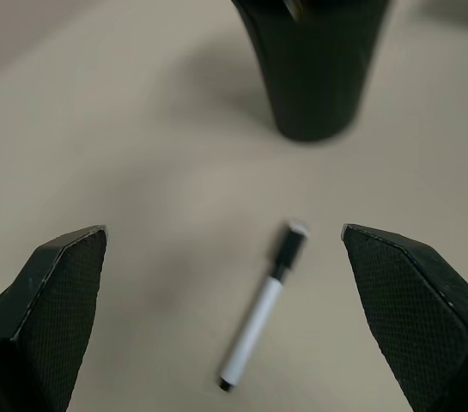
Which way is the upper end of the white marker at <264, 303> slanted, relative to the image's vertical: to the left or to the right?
Right
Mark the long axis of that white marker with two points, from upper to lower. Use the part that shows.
<300, 223> and <224, 389>
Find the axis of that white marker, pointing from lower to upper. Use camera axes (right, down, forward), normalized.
x=0.43, y=-0.88, z=0.21
